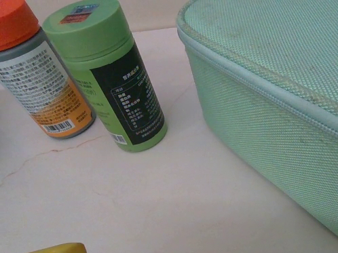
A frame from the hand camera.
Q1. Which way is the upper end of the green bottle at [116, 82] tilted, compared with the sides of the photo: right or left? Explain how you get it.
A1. Ends: upper [75, 3]; lower [149, 147]
Result: left

